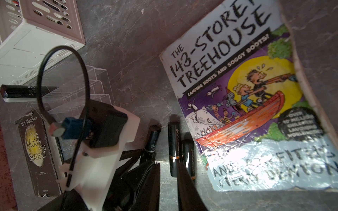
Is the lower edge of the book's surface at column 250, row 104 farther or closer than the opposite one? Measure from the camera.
Farther.
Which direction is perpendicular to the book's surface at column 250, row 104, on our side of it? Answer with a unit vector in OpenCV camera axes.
x=-0.48, y=0.17, z=-0.86
